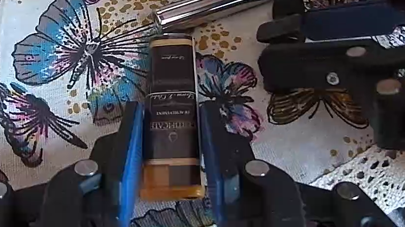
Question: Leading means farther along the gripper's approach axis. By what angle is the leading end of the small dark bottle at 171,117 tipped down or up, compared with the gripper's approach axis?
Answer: 35 deg up

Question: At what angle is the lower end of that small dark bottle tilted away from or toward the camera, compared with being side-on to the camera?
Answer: 26 deg toward

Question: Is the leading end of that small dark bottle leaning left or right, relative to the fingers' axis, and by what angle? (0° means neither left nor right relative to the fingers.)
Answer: 0 deg

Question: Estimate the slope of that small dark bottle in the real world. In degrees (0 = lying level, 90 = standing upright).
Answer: 1 deg

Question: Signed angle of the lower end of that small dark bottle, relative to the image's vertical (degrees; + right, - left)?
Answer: 0

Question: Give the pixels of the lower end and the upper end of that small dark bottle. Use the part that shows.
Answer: 171,200 and 171,33

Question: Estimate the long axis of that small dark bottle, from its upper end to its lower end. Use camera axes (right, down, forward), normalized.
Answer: [0.06, 0.91, -0.42]

